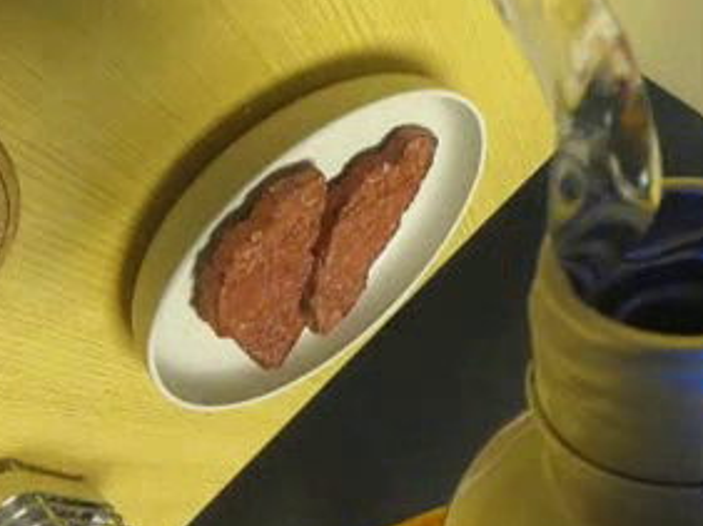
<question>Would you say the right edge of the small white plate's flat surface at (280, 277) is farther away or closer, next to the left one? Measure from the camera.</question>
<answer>Farther away.</answer>
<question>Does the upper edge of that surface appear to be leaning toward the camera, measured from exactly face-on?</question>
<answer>Yes.</answer>
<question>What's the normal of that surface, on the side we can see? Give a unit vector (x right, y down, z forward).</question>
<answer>(0.68, 0.58, -0.45)</answer>
